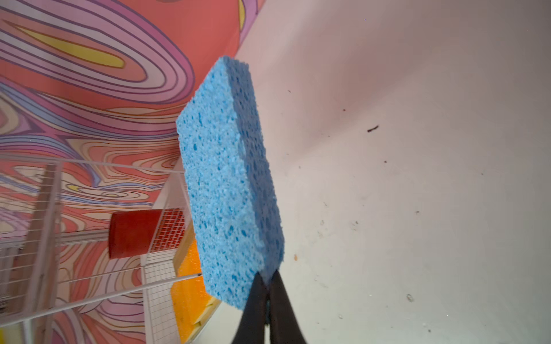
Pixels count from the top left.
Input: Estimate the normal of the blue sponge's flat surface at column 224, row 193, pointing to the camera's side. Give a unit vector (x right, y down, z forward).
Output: x=-0.63, y=0.09, z=-0.77
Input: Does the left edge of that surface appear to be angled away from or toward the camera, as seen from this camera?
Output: away
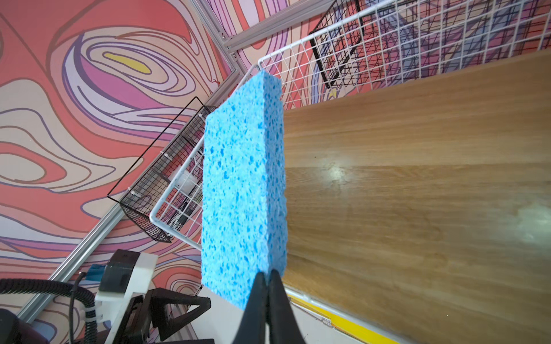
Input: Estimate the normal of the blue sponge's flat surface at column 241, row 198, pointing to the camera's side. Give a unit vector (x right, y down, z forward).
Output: x=-0.68, y=-0.10, z=-0.73
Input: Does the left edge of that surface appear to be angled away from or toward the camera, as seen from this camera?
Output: away
